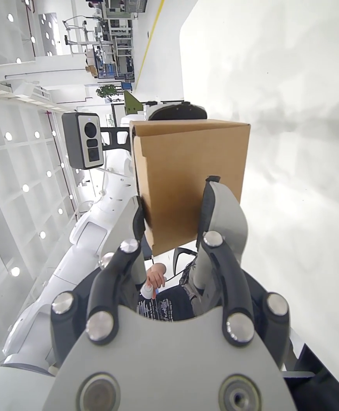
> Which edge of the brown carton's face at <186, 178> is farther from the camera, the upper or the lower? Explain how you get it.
Normal (right, down, forward): x=0.38, y=0.39, z=-0.84
Result: Lower.
